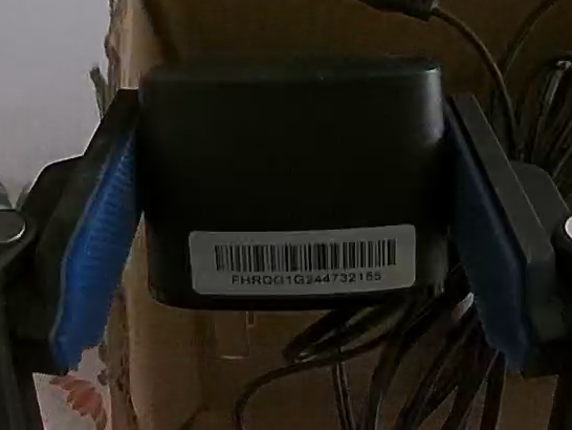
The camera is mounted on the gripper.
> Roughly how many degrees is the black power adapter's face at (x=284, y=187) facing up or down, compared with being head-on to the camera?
down by 10 degrees
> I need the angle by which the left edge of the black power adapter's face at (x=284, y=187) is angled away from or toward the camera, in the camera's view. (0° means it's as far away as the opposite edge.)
away from the camera by 3 degrees
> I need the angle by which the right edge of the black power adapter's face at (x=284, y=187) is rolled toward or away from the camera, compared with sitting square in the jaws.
toward the camera by 3 degrees
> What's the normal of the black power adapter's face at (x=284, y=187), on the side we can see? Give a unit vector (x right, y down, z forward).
[-0.05, 0.22, -0.97]
